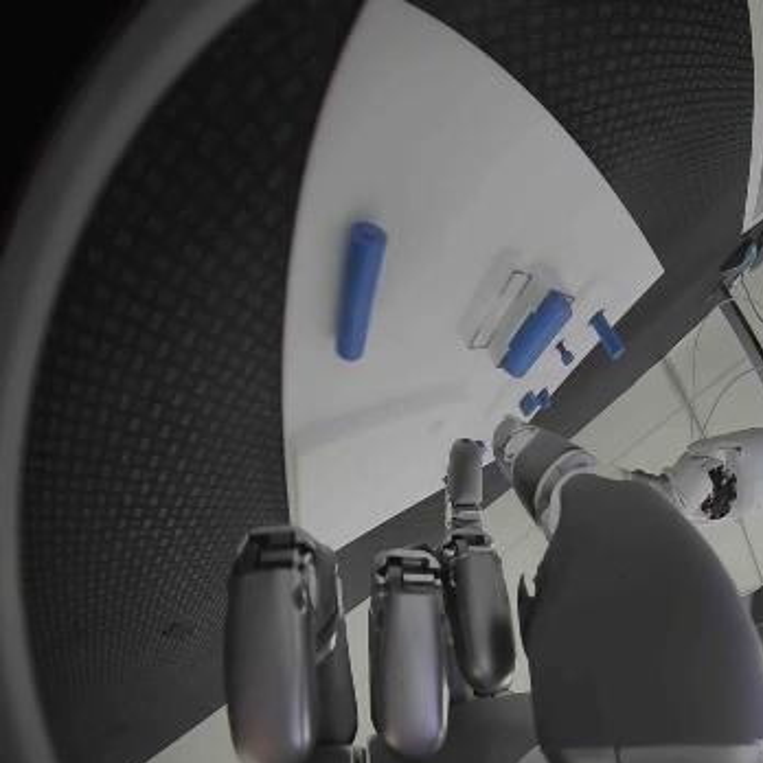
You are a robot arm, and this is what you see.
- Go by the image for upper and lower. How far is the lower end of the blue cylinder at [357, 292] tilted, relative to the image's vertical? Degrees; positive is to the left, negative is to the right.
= 10
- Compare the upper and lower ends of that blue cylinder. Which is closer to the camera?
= The upper end
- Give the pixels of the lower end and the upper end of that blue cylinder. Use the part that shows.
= [347, 360] and [371, 224]
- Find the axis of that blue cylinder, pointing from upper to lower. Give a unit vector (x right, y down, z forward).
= [-0.17, 0.67, 0.72]
